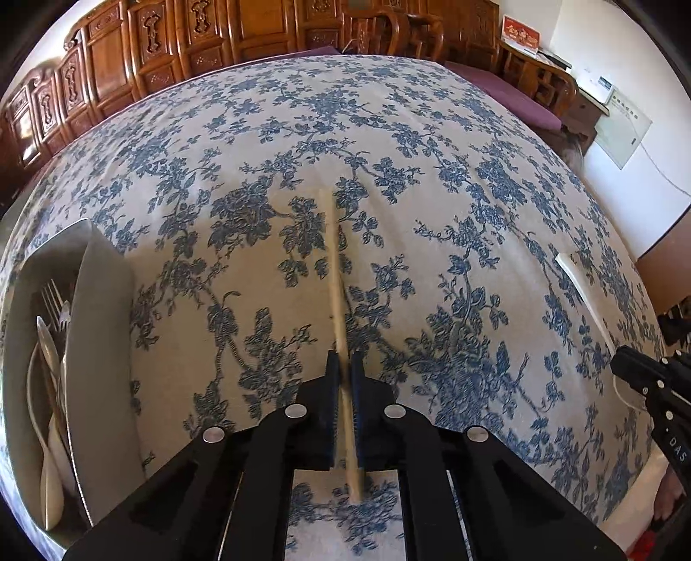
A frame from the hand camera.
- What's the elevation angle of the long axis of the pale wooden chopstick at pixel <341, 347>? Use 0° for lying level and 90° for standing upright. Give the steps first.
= Ends: lower <355, 504>; upper <328, 188>
Axis, upper to lower (right, down, forward): (0.09, 0.87, -0.48)
Up: (0.04, -0.48, -0.88)
Result: 1 degree
